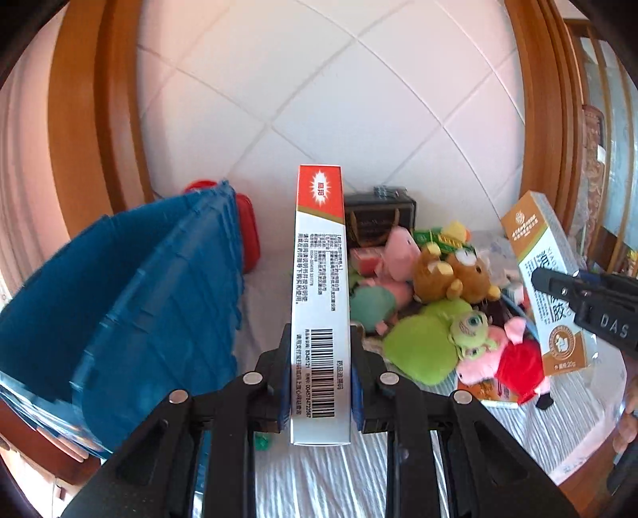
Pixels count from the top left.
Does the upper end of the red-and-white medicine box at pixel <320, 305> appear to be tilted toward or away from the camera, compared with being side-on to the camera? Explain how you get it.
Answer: Ends: upper <319, 164>; lower <322, 446>
Axis, lower to upper (right, down, forward): [-0.01, -0.90, 0.44]
Result: away from the camera
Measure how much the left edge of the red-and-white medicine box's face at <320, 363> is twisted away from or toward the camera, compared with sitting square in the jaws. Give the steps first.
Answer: Normal (right, down, forward): [0.00, -0.46, -0.89]
Line between the fingertips: [1.00, 0.01, 0.01]
Result: 1° away from the camera
